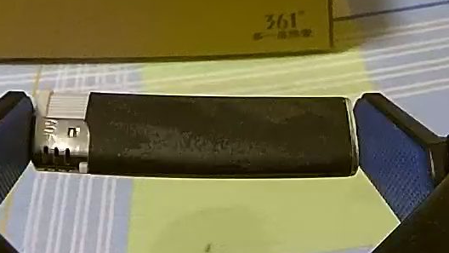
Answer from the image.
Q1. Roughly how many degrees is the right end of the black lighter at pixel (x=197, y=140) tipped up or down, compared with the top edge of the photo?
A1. 2 deg down

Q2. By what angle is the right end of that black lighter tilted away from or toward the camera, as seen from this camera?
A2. 1 deg away

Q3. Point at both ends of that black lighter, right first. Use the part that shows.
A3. (x=357, y=141) and (x=37, y=130)

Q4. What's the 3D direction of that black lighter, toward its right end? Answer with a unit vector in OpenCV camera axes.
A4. [1.00, 0.03, 0.06]

